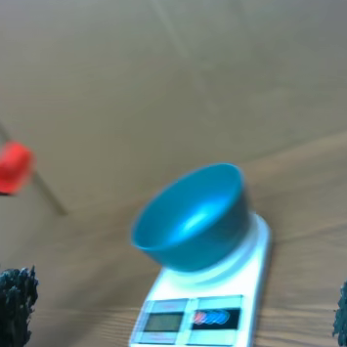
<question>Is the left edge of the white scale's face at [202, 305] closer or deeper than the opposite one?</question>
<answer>Deeper</answer>
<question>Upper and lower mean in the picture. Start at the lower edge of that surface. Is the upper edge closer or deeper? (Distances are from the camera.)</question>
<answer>Deeper</answer>
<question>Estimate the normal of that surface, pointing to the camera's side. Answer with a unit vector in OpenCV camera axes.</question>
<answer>(-0.55, -0.73, -0.40)</answer>
